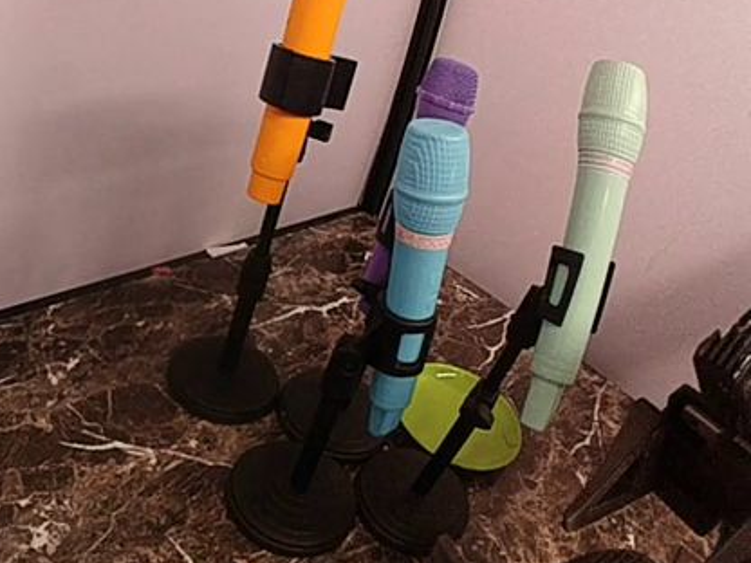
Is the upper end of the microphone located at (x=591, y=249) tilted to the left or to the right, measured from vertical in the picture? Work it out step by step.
Ends: upper (x=623, y=62); lower (x=536, y=430)
Result: right
